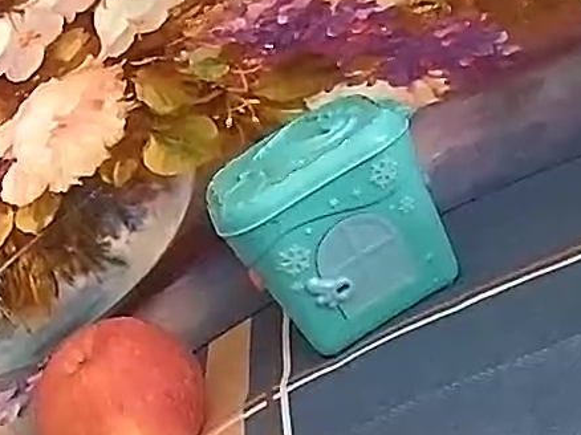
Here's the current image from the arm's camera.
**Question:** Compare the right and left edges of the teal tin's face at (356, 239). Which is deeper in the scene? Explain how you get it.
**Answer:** Normal (right, down, forward): (0.24, 0.33, -0.91)
Result: right

